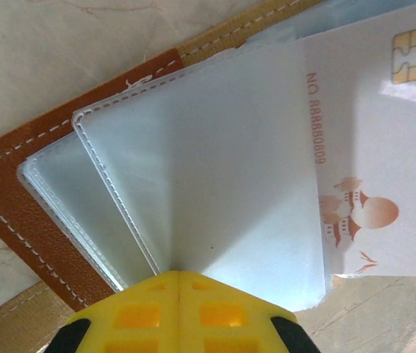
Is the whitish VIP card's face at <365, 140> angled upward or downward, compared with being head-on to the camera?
Down

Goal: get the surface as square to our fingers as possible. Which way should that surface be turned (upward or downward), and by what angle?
Turn it 3° up

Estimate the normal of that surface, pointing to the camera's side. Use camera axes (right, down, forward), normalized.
[0.06, 0.49, -0.87]

